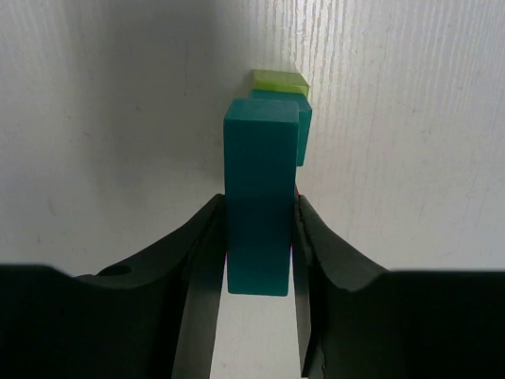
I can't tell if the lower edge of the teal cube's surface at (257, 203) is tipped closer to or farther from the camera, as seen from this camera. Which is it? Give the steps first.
Normal (right, down, forward): (-0.06, 0.45, -0.89)
Result: Farther from the camera.
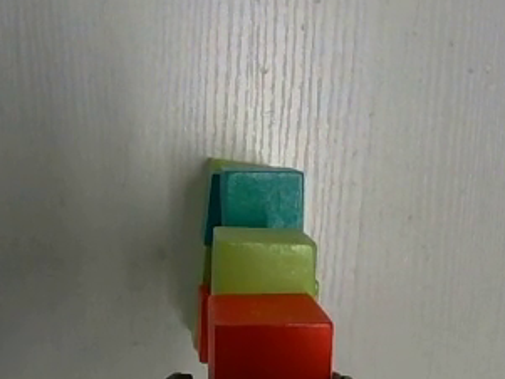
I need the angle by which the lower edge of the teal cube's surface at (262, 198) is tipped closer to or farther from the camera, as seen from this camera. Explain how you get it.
Normal (right, down, forward): (0.15, -0.03, -0.99)
Result: Closer to the camera by 1°.
